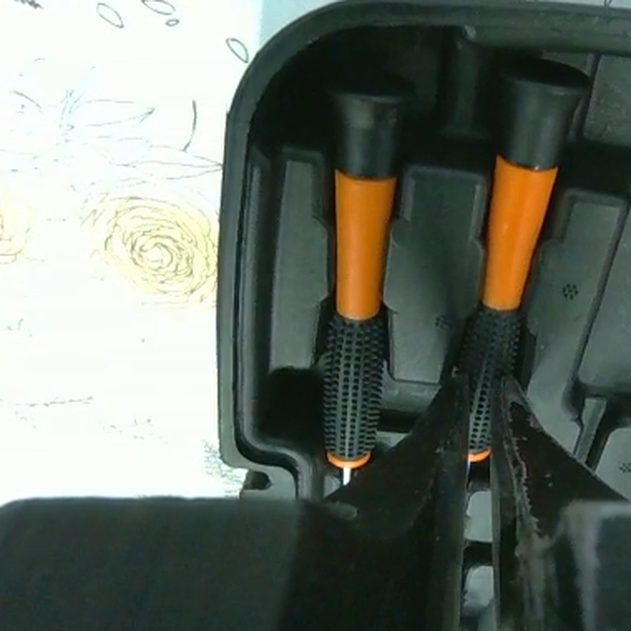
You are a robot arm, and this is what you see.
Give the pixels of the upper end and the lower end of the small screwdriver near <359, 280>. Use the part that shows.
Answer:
<369, 75> and <349, 482>
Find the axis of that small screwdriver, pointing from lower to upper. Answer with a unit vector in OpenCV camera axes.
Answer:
x=0.00, y=-0.82, z=-0.58
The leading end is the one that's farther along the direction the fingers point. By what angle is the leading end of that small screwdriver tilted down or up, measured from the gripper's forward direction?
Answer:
74° up
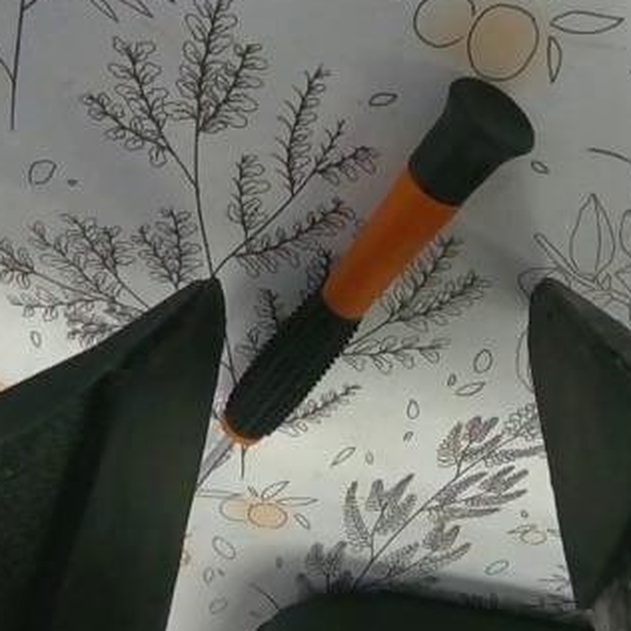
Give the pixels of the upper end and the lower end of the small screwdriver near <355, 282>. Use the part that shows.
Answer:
<505, 93> and <197, 481>
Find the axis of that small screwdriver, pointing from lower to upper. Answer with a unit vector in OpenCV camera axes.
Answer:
x=0.47, y=-0.60, z=-0.65
